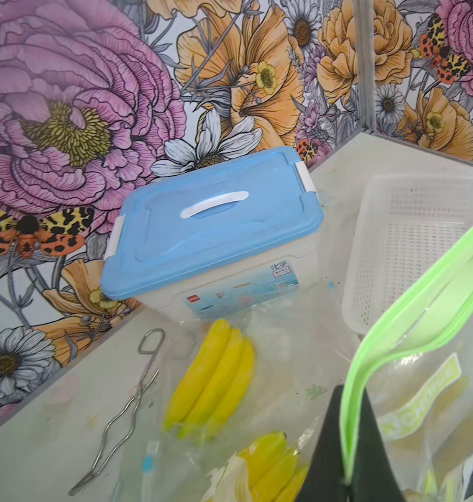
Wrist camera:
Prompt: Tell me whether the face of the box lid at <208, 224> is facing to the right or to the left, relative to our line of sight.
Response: left

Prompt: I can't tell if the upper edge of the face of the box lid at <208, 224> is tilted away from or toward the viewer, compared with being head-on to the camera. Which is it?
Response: away

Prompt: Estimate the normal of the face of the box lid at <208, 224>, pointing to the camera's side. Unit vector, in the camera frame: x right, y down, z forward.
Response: x=-0.37, y=-0.64, z=-0.67

